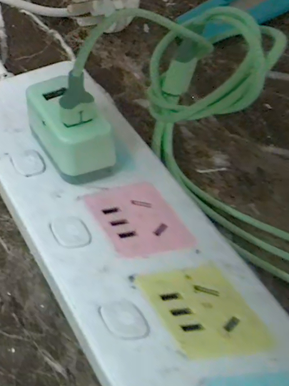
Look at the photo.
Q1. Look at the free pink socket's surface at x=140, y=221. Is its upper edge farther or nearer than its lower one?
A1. farther

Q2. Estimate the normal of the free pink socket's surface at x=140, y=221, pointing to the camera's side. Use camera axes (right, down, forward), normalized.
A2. x=0.10, y=-0.47, z=-0.88

